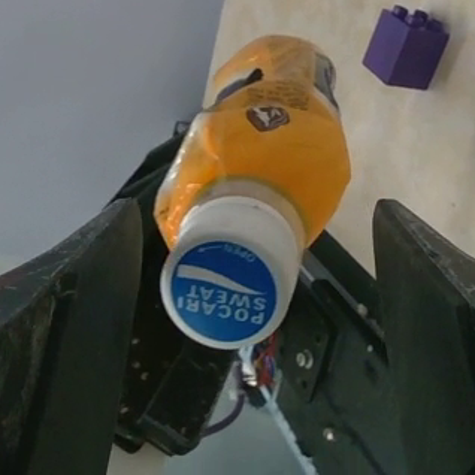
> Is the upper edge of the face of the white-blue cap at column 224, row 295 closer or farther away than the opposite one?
closer
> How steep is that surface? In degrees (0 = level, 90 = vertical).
58°
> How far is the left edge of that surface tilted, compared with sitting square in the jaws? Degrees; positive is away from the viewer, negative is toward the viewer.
6
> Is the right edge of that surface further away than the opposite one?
nope
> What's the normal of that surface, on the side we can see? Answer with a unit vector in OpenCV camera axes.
[-0.15, 0.35, -0.92]
